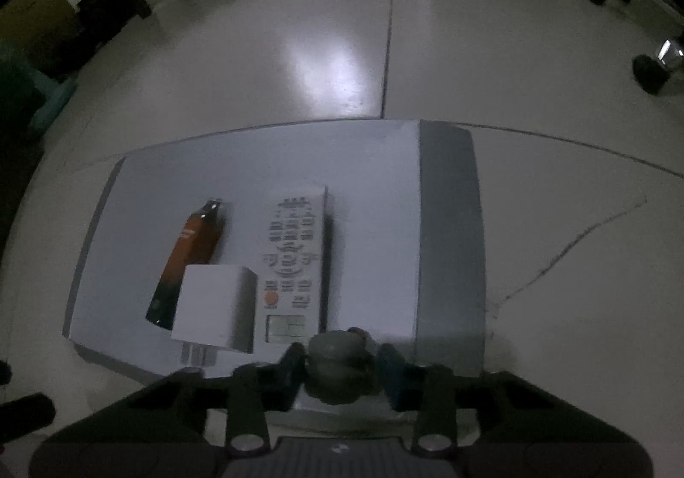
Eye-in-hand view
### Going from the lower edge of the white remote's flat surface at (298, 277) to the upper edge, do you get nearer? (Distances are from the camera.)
No

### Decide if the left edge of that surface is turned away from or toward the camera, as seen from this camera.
Away from the camera

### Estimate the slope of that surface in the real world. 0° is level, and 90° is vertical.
4°

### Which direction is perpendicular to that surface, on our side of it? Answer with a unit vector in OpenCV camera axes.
(-0.19, -0.33, -0.93)

